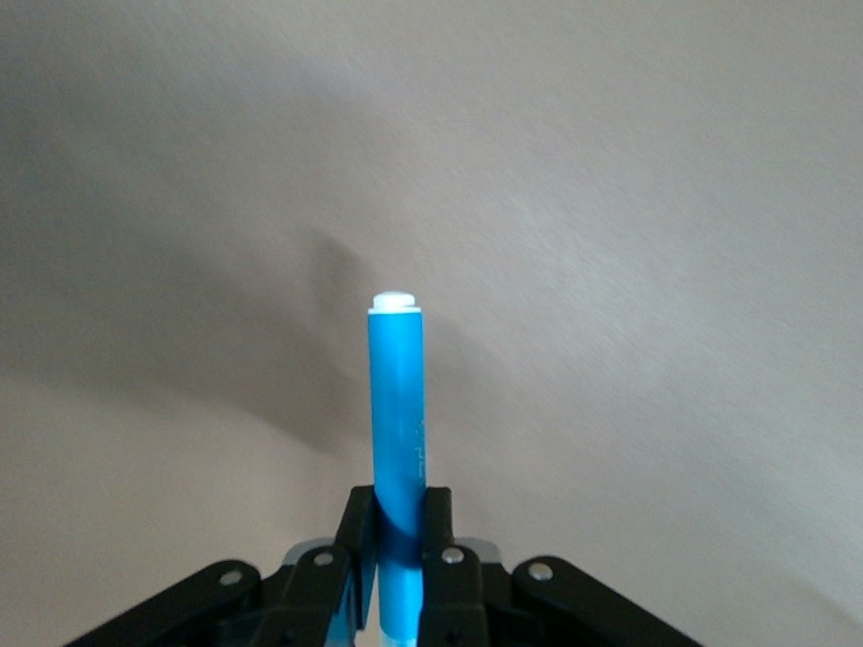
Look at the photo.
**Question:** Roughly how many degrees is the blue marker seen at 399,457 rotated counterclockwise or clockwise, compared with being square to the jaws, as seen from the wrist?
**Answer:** 1 degree counterclockwise

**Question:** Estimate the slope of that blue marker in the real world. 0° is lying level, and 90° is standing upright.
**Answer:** 7 degrees

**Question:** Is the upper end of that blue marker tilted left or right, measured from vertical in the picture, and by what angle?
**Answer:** 2 degrees left

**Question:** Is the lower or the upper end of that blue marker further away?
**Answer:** the lower end

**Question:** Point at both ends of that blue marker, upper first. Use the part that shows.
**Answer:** 392,292 and 406,646

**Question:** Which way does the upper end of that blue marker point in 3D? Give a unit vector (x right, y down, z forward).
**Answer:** x=-0.03, y=-0.99, z=-0.13

